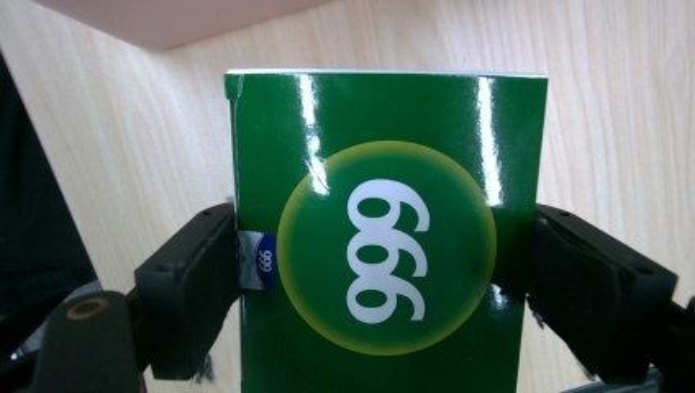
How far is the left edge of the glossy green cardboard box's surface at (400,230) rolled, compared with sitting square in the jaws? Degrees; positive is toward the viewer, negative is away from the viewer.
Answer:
-2
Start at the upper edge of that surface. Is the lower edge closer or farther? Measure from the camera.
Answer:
farther
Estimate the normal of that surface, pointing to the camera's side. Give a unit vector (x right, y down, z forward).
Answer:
[-0.03, 0.16, -0.99]
